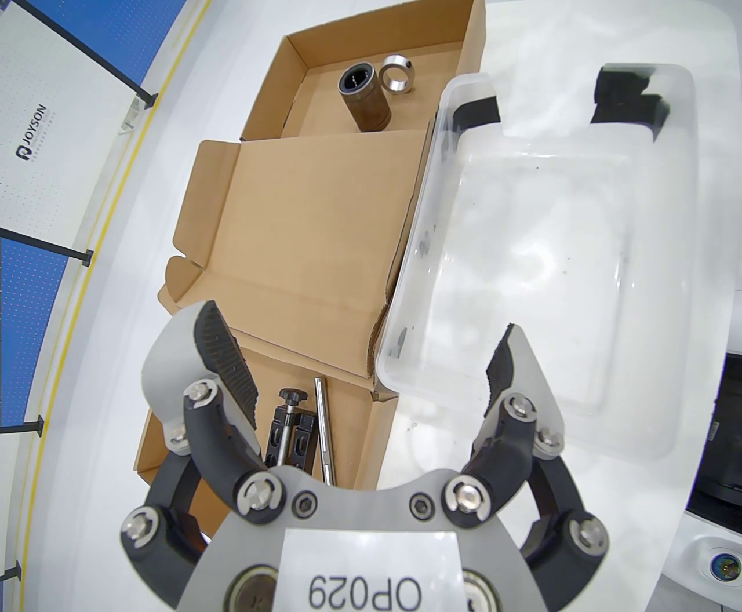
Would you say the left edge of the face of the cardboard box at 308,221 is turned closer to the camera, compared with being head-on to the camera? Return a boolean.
false
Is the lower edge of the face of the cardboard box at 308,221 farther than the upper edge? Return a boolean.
false
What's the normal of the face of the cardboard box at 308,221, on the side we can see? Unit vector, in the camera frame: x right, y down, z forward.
[-0.36, -0.16, -0.92]
